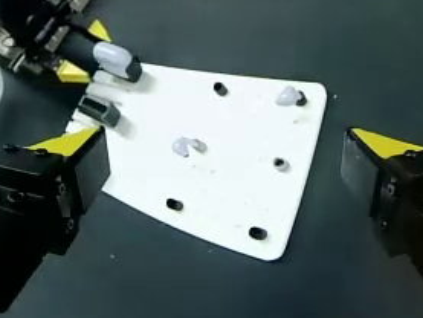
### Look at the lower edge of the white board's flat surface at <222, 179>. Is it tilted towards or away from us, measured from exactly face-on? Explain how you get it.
Normal (right, down, forward): x=-0.42, y=-0.29, z=-0.86
Result: Towards.

